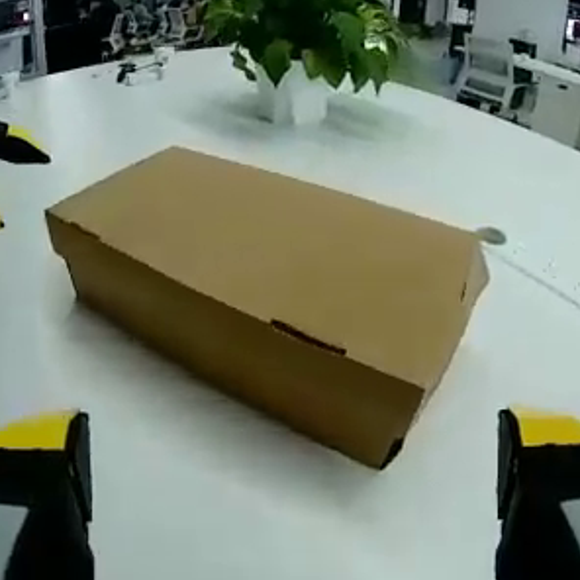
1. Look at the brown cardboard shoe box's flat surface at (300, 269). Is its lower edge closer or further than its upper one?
closer
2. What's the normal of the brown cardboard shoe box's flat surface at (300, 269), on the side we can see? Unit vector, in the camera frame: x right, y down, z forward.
(0.02, -0.76, -0.64)
